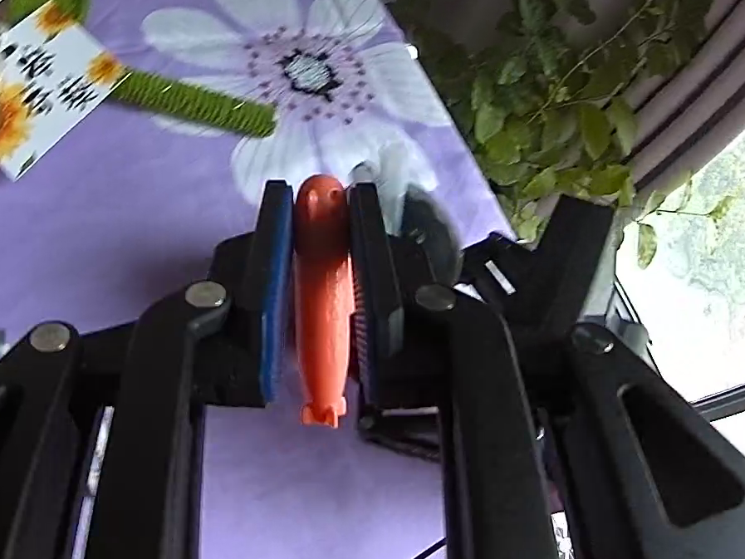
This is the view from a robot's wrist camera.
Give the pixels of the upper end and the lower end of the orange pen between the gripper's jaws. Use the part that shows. (x=318, y=175) and (x=325, y=427)
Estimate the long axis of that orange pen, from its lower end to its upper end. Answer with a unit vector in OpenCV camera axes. x=-0.02, y=-0.96, z=-0.29
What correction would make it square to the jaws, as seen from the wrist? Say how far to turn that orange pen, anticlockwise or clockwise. Turn it 2° clockwise
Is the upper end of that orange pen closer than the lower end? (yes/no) Yes
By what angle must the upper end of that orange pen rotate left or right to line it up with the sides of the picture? Turn it 2° right
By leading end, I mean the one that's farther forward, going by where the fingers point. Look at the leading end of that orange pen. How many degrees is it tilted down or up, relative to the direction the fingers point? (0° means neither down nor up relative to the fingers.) 68° up
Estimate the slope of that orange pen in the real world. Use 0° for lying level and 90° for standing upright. 33°
